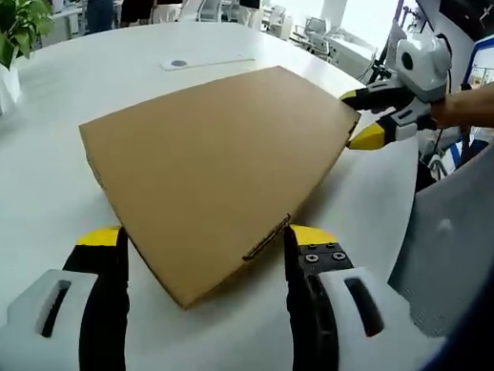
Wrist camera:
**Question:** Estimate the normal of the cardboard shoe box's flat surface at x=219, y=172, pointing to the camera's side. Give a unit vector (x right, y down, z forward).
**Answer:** x=0.26, y=-0.54, z=-0.80

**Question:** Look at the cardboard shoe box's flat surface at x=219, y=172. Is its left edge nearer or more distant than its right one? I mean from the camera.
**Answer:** nearer

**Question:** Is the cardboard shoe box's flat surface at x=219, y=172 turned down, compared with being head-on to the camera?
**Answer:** nope

